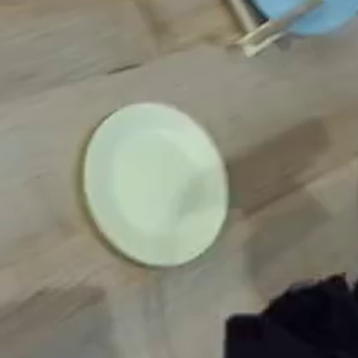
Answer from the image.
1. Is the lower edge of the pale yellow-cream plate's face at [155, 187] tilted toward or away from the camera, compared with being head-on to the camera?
Toward the camera
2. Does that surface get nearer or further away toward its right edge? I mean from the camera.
Further away
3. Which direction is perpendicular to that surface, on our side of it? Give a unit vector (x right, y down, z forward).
(0.52, -0.23, -0.82)
